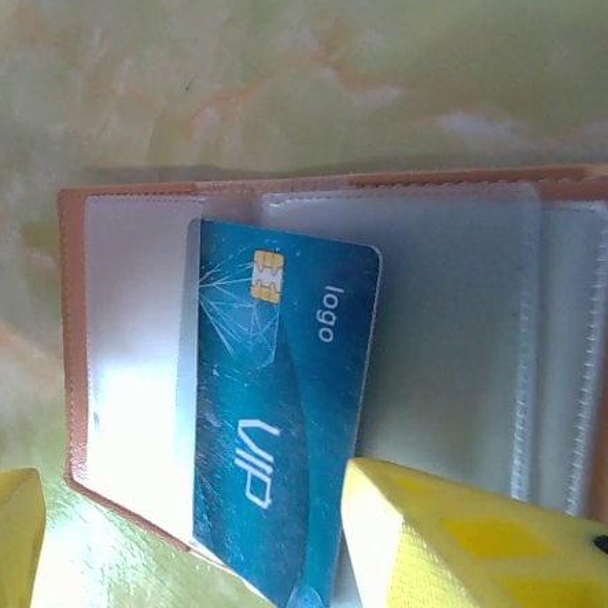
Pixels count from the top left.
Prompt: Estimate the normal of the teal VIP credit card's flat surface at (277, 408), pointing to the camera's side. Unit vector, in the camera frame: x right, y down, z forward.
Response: (-0.56, 0.09, -0.82)

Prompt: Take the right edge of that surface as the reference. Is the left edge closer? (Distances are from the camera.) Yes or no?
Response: No.

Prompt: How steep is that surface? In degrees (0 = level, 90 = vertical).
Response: 3°.

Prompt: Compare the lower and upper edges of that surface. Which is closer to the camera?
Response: The upper edge.

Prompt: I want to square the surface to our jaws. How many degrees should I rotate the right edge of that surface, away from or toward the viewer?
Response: Turn it away from the viewer by 46°.

